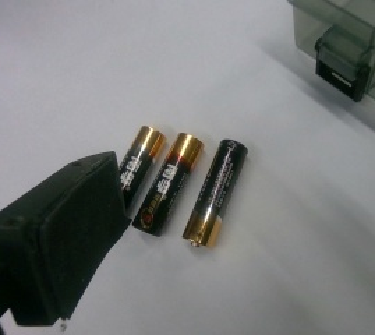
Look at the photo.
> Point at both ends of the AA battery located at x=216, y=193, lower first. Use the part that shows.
x=196, y=246 and x=235, y=141
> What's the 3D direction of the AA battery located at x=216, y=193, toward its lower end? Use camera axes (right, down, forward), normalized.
[-0.37, 0.91, -0.17]
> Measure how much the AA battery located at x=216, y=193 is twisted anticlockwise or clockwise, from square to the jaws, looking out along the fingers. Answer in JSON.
{"direction": "clockwise", "degrees": 22}
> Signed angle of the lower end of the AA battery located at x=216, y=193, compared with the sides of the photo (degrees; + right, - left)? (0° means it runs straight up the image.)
-21
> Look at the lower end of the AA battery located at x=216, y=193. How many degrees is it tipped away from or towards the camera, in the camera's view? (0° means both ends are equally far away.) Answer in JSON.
{"direction": "towards", "degrees": 8}
